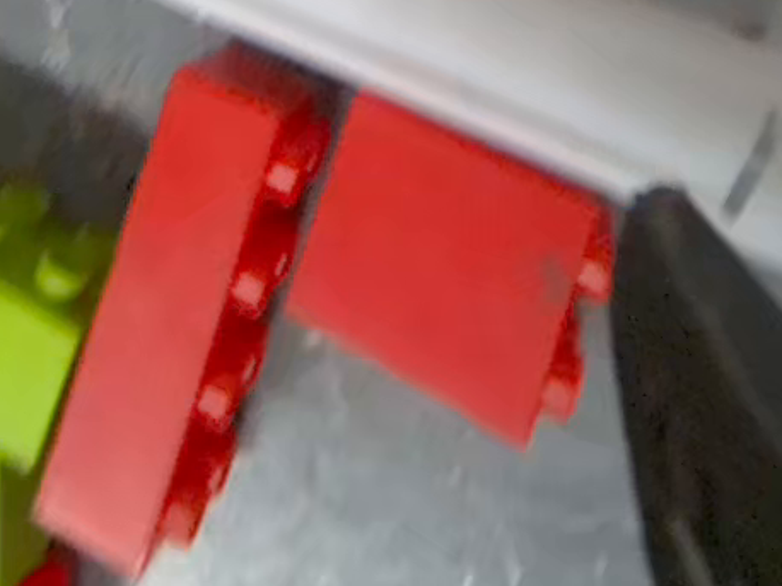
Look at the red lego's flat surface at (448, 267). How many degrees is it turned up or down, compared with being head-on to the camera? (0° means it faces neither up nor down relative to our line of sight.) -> 14° down
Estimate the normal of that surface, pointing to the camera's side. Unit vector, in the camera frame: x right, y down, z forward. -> (-0.15, 0.25, -0.96)
